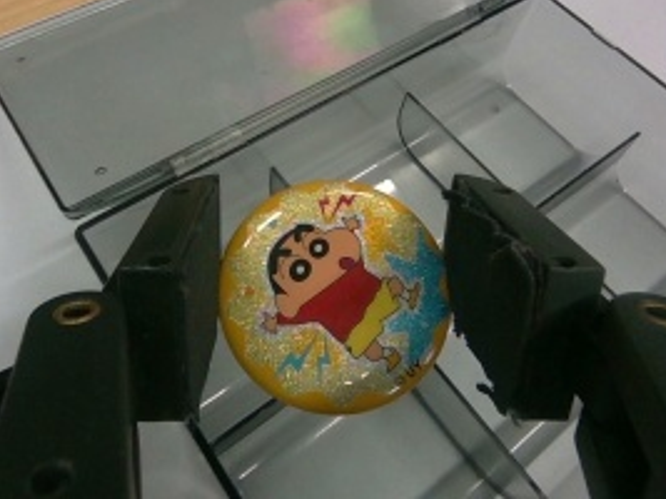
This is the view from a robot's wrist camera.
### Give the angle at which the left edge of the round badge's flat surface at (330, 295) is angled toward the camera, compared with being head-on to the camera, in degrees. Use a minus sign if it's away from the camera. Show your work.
Normal (right, down, forward): x=0.05, y=-0.28, z=-0.96
Result: 3

